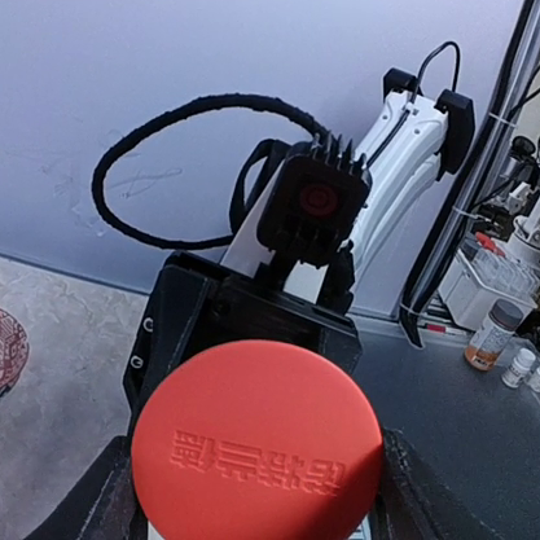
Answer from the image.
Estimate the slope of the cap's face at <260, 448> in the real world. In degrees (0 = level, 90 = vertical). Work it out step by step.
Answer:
Normal (right, down, forward): (0.05, -0.19, -0.98)
Up: (0.31, -0.83, -0.47)
Result: 51 degrees
